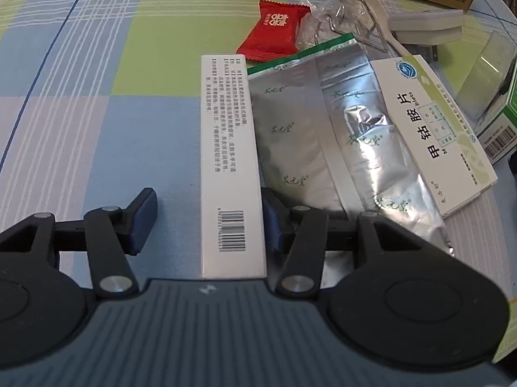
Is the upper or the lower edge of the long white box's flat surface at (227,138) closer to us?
The lower edge
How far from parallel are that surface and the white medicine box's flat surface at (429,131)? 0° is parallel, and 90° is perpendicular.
1 degree
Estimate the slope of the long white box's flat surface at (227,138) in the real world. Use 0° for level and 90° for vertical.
2 degrees
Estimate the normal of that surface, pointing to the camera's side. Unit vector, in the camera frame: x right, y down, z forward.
[0.10, -0.36, -0.93]
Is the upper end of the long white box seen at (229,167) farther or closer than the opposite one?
Farther
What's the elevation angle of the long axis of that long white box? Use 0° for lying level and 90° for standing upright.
1 degree
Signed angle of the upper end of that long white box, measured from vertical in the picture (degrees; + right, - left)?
-1
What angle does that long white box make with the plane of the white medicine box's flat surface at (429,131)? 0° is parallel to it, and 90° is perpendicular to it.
1 degree
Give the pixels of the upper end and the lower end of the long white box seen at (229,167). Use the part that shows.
(226,54) and (231,279)
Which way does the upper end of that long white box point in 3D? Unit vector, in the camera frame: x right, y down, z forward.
[-0.06, -0.93, 0.37]
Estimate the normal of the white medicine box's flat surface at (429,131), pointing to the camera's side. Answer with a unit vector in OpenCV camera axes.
[0.12, -0.37, -0.92]
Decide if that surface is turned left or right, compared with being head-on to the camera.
Right
